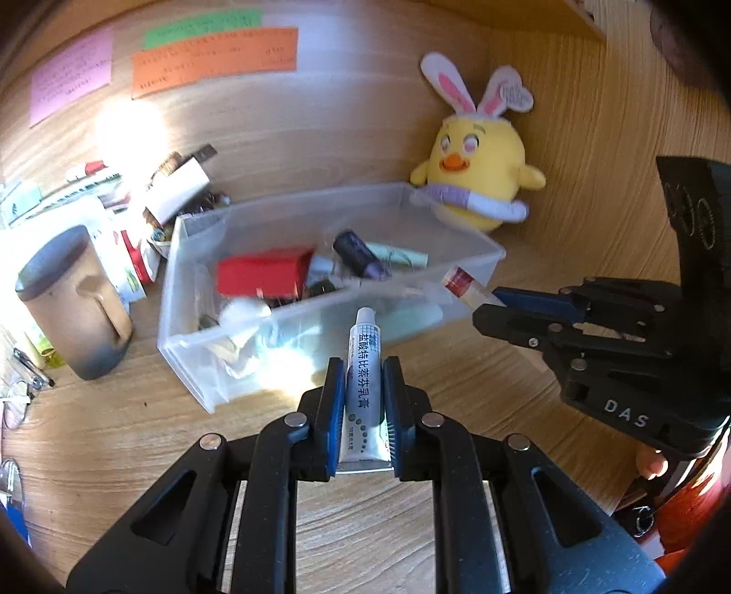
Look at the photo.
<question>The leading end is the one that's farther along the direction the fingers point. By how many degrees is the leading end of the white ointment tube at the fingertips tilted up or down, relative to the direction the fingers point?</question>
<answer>28° up.</answer>
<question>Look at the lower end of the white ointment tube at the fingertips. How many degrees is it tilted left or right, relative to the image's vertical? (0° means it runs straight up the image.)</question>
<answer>0°.</answer>
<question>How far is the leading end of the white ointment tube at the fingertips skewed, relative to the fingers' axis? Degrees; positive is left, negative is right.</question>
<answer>0</answer>
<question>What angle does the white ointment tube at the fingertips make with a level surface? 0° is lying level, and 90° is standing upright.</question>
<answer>2°.</answer>
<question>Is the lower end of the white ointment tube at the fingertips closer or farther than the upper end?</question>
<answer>Closer.</answer>
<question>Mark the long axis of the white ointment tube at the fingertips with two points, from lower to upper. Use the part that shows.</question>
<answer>column 363, row 472 and column 363, row 307</answer>
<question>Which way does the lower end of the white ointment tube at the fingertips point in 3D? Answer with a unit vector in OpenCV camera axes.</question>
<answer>x=0.00, y=0.70, z=-0.72</answer>
